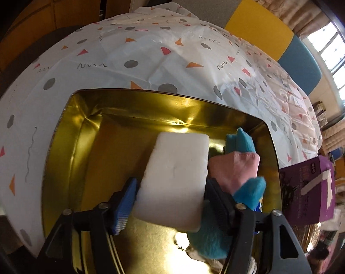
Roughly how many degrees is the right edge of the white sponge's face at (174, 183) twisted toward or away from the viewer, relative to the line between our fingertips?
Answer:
6° toward
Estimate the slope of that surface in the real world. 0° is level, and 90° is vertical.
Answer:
24°
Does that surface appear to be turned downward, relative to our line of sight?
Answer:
No
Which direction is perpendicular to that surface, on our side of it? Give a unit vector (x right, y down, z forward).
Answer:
x=-0.09, y=-0.64, z=-0.76
